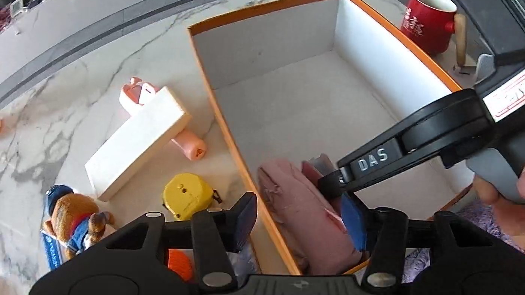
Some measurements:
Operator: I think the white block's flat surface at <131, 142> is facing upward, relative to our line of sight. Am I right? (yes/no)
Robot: Yes.
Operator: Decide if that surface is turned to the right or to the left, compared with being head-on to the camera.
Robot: Left.
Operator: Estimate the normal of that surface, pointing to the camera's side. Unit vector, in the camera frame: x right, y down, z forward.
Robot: x=-0.23, y=-0.34, z=-0.91
